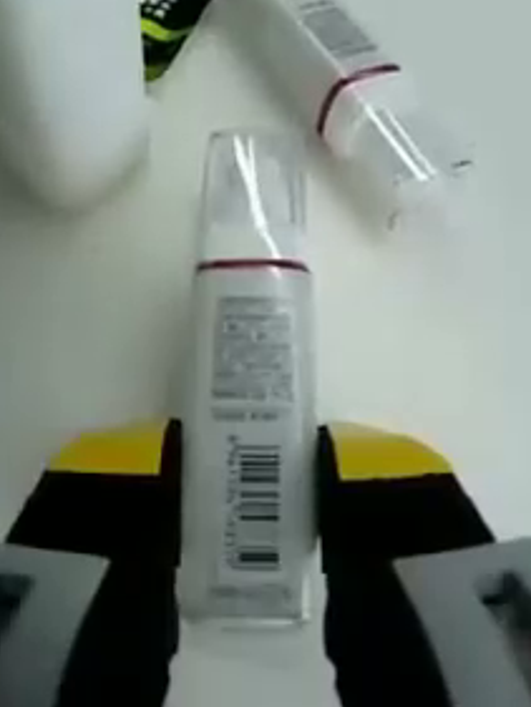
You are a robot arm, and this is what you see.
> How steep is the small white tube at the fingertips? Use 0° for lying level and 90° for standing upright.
3 degrees
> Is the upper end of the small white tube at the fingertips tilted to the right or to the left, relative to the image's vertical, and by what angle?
0 degrees
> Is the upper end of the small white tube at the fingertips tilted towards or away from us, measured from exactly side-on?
Away
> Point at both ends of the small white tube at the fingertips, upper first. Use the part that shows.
(x=253, y=129) and (x=251, y=628)
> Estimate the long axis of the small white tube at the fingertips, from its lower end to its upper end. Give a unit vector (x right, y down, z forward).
x=-0.01, y=-0.98, z=0.21
